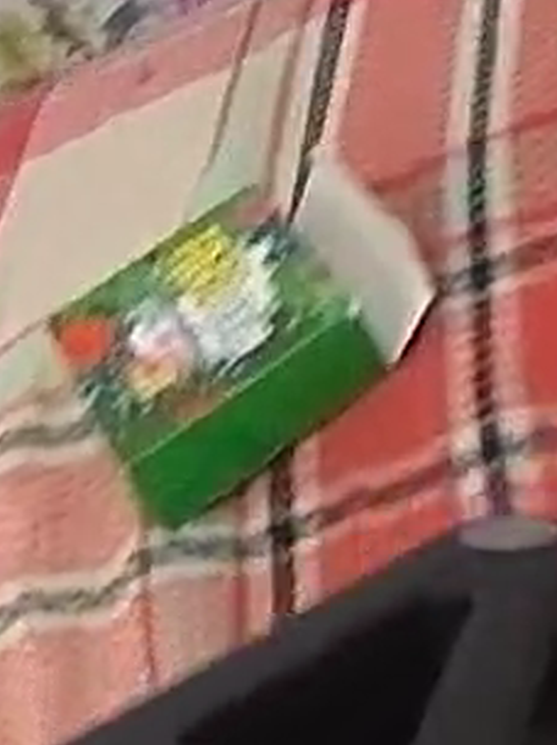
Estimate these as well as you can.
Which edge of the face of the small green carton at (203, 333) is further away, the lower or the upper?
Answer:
the upper edge
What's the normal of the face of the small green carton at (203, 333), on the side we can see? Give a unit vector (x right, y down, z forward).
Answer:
x=-0.42, y=-0.65, z=-0.63
